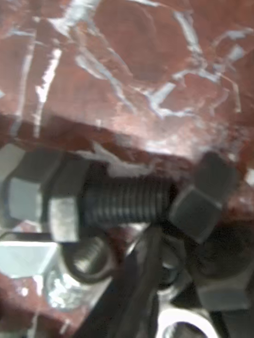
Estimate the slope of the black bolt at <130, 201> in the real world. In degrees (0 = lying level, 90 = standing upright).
11 degrees
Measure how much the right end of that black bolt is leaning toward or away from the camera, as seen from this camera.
17 degrees toward
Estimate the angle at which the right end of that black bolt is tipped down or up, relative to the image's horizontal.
2 degrees up
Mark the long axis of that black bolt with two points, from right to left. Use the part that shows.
<174, 199> and <82, 202>
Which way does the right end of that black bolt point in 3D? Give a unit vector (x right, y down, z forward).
x=0.95, y=0.02, z=-0.30
